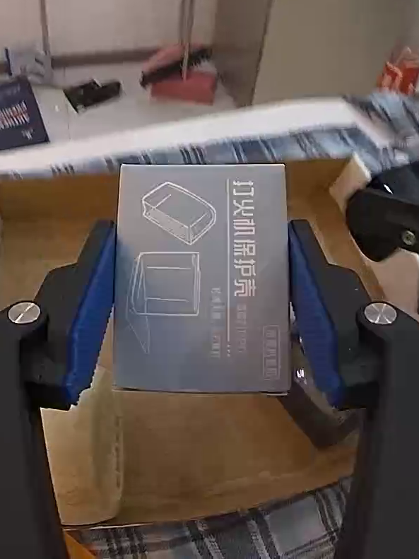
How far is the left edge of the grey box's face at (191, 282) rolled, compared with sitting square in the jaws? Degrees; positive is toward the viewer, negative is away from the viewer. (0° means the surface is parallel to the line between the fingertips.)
-3
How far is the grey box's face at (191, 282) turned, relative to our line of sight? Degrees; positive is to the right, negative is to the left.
-4
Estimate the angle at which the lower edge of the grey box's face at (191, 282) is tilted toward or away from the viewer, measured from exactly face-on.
5 degrees toward
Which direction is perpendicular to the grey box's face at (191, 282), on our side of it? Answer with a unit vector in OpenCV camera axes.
x=-0.03, y=-0.09, z=-1.00
